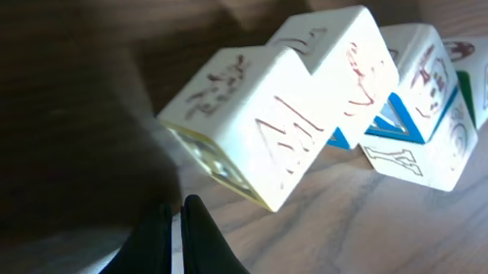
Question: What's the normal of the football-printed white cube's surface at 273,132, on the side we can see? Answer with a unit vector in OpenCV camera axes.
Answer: (0.64, 0.18, -0.75)

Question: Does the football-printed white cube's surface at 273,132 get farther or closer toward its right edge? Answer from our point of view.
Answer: Farther.

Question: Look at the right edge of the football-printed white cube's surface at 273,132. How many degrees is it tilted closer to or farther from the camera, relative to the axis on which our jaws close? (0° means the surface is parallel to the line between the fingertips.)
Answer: 28° farther from the camera.

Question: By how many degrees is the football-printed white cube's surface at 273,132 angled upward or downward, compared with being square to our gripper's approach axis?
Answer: 21° upward.

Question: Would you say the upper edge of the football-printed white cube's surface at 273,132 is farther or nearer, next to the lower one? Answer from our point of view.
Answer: Nearer.

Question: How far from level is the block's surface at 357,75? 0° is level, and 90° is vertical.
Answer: 0°.

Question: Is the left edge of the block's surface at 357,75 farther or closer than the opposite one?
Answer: Closer.

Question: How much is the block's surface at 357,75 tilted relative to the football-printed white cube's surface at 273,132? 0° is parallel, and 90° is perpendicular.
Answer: 0°.

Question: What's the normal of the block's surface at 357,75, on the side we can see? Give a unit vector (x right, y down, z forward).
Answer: (0.64, 0.18, -0.75)

